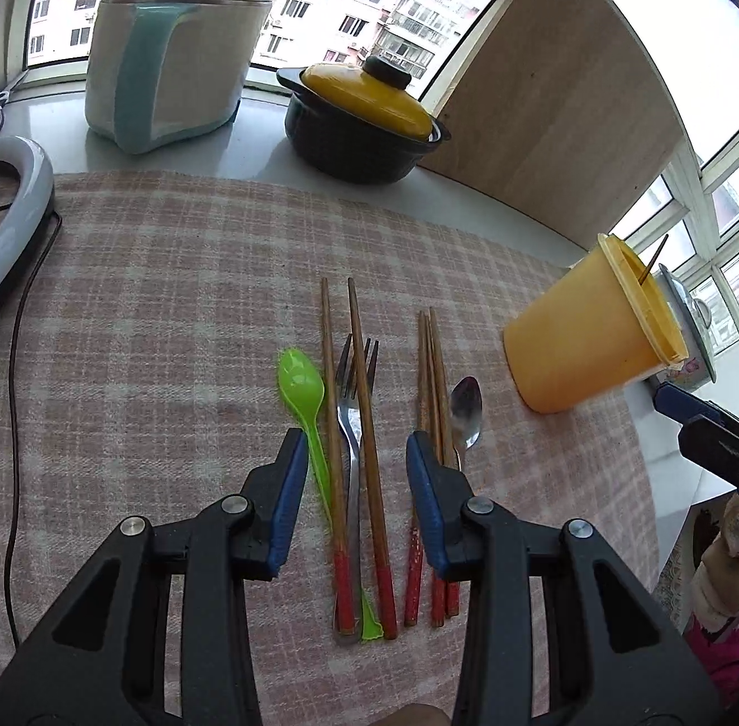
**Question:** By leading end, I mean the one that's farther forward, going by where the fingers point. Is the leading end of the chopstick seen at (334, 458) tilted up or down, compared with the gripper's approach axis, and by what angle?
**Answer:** 46 degrees up

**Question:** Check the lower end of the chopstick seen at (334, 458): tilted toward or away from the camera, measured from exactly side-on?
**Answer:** toward the camera

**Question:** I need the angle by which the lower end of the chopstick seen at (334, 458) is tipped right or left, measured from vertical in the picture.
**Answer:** 4 degrees right

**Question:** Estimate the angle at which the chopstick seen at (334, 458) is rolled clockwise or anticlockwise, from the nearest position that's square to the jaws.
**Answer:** 6 degrees anticlockwise

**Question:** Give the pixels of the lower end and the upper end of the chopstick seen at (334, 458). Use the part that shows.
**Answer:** (348, 634) and (325, 277)

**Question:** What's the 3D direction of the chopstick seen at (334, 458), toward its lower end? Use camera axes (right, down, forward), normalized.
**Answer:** [0.10, 0.89, -0.44]

